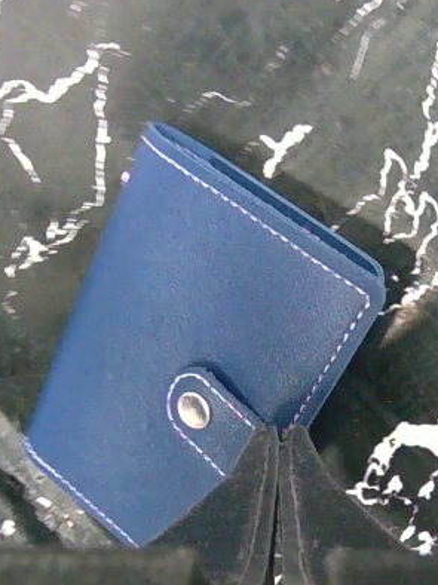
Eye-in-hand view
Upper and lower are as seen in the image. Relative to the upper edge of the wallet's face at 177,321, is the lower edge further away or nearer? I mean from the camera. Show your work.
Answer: Normal (right, down, forward): x=-0.50, y=0.09, z=-0.86
Result: Further away
